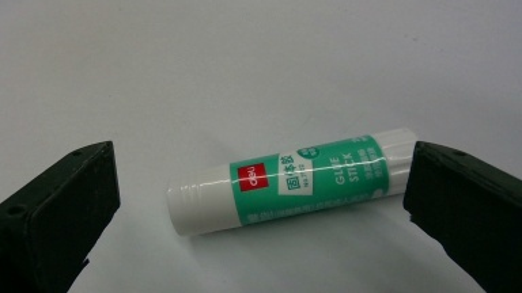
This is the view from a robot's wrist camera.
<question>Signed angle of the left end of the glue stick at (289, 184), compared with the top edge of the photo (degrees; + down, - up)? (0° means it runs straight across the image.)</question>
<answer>13</answer>
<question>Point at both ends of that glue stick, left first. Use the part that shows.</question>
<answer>(169, 213) and (422, 152)</answer>
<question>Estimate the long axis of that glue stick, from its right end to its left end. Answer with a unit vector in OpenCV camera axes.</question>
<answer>(-0.97, 0.24, -0.06)</answer>
